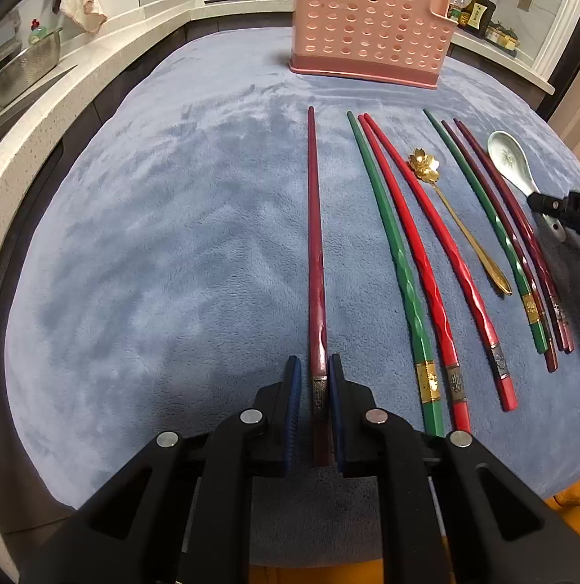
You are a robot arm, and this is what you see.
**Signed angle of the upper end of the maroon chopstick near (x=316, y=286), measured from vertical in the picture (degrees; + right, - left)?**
-2

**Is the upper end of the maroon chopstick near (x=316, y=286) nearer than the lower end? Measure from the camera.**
no

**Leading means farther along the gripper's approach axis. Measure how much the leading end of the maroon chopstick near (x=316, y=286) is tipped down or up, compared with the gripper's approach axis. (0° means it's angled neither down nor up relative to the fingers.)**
52° up

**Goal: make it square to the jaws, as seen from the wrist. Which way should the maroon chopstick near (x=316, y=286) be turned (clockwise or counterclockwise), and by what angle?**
turn it 2° clockwise

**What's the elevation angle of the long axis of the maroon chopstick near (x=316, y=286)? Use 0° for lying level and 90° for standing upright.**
0°

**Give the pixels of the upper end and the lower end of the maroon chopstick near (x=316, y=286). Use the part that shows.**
(x=310, y=106) and (x=321, y=466)

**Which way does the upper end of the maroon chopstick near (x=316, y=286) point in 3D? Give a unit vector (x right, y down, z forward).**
(0.01, -0.92, 0.38)

